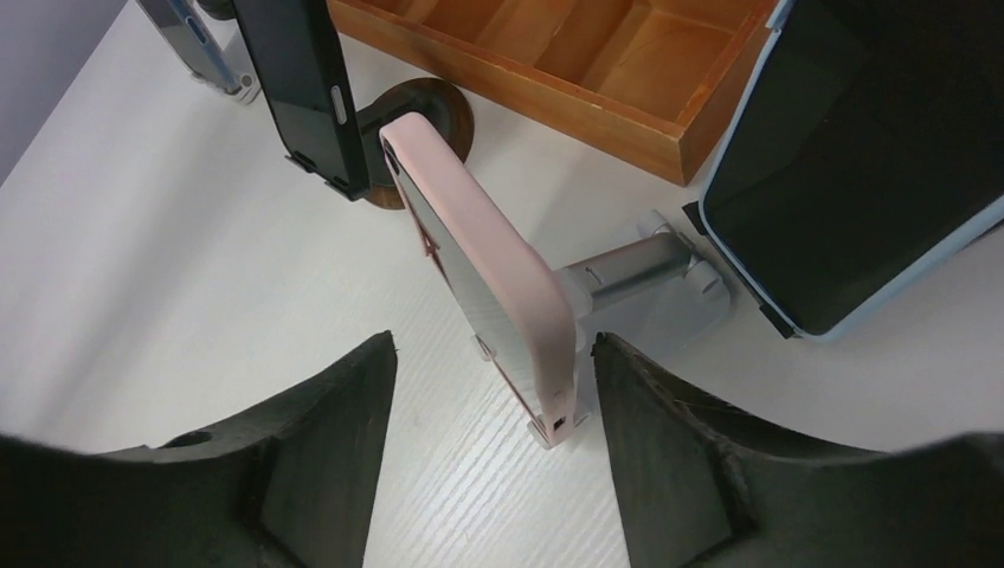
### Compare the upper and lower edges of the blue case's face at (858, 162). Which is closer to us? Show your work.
Normal (right, down, forward): x=-0.88, y=0.42, z=-0.19
Result: upper

